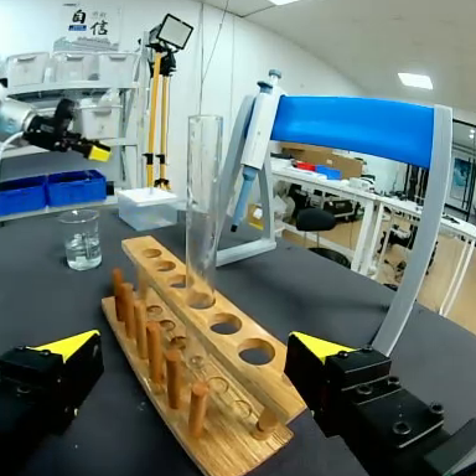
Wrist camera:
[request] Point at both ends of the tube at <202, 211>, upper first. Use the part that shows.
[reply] <206, 115> and <197, 308>
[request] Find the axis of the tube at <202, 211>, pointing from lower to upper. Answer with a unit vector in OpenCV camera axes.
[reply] [0.10, -0.91, -0.39]
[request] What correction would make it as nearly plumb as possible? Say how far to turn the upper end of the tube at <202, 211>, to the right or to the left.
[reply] 0°
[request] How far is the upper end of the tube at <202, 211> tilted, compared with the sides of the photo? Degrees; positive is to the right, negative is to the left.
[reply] 3
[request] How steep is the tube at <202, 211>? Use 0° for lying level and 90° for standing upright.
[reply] 88°
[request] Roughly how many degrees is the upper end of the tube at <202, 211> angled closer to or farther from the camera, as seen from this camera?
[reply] 21° closer
